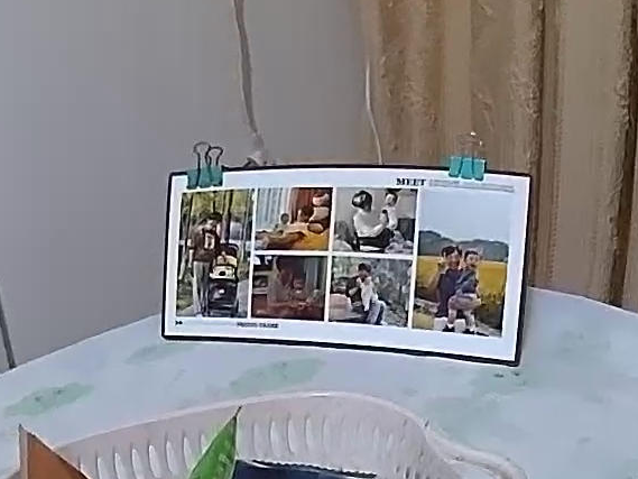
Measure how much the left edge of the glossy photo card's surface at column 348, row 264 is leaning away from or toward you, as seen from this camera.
Away from me by 17°.
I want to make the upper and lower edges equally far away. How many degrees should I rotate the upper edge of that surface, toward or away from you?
Turn it toward me by 5°.
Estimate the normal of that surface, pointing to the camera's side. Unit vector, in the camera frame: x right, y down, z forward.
x=-0.33, y=-0.12, z=-0.94
